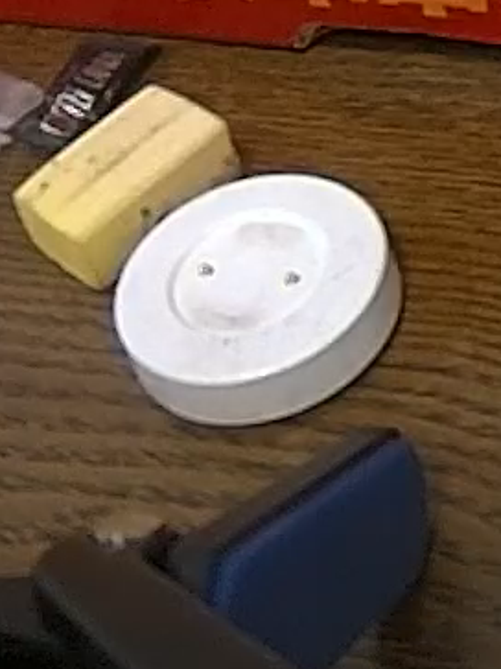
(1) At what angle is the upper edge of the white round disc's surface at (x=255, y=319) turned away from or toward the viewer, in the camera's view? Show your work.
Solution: Normal (right, down, forward): x=-0.30, y=-0.67, z=-0.68
Result: away by 45 degrees
